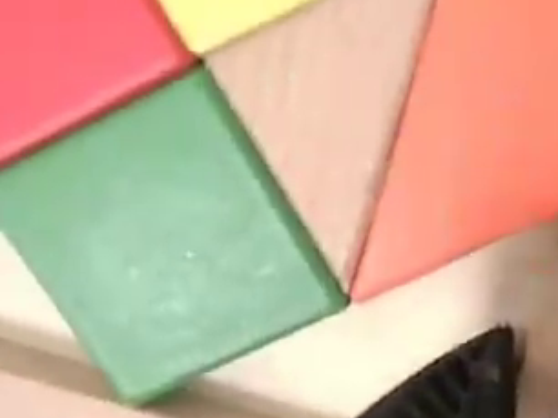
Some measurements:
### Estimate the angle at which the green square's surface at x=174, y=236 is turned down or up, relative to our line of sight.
Down by 15°.

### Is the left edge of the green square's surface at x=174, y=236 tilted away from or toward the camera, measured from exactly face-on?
Away from the camera.

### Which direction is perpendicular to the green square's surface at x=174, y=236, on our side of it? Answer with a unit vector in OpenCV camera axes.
x=-0.30, y=0.21, z=-0.93

